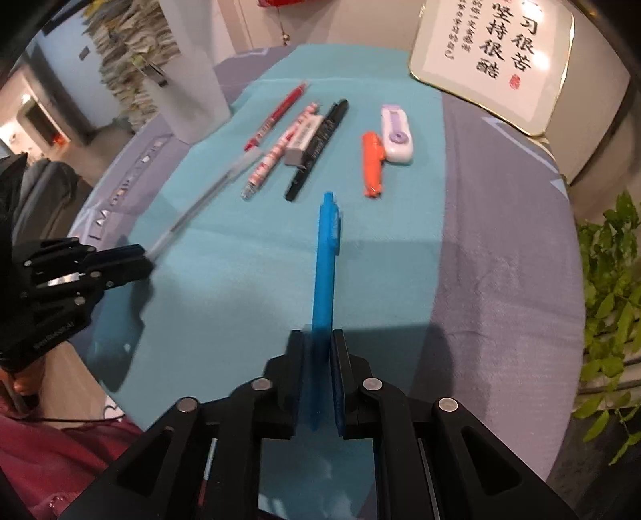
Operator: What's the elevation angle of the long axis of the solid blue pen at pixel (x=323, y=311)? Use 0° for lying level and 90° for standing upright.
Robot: 4 degrees.
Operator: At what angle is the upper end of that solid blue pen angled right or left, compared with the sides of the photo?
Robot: 4 degrees right.
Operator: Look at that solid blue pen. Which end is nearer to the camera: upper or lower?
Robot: The lower end.
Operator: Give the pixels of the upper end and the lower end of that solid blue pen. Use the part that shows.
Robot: (x=331, y=192) and (x=313, y=428)
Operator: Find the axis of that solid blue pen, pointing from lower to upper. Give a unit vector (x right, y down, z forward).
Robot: (0.08, -0.94, 0.34)
